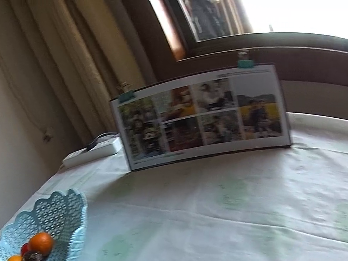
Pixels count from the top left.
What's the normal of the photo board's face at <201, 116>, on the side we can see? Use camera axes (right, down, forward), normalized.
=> [-0.22, 0.05, -0.97]
